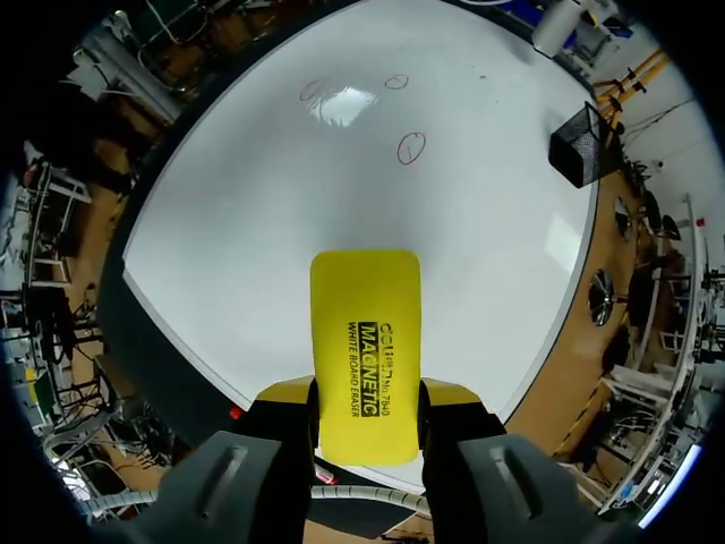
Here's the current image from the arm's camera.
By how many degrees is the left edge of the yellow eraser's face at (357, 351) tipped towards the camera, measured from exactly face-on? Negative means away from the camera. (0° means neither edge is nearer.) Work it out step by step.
Normal (right, down, forward): x=0.03, y=-0.19, z=-0.98
Result: 1

